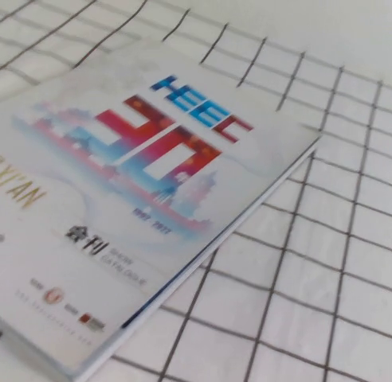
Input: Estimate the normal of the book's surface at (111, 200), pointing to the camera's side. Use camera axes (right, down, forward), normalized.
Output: x=0.16, y=-0.66, z=-0.73
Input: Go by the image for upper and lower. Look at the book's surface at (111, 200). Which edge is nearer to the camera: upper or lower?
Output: Lower.
